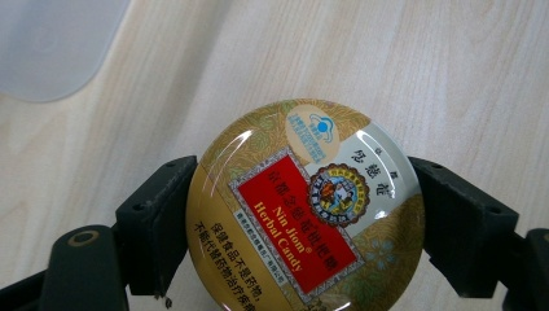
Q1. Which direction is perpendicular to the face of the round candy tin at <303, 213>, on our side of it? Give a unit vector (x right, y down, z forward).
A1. (-0.01, -0.10, -1.00)

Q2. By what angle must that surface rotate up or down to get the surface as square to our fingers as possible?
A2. turn it down by 23 deg

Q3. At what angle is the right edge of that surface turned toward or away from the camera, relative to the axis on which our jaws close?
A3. toward by 1 deg

